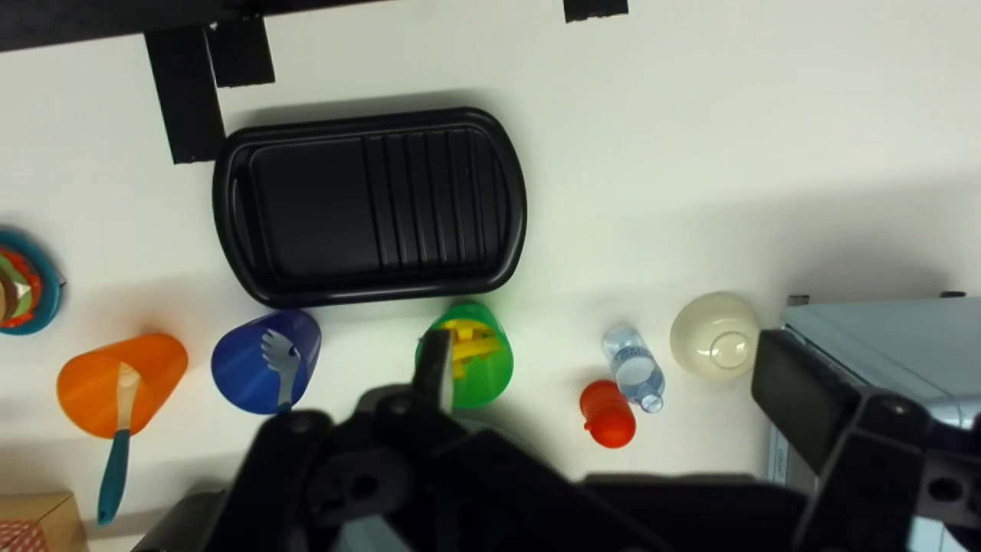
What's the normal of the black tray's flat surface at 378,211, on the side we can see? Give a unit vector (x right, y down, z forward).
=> (-0.03, 0.26, -0.96)
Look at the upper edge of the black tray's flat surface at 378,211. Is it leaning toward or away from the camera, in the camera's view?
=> Toward
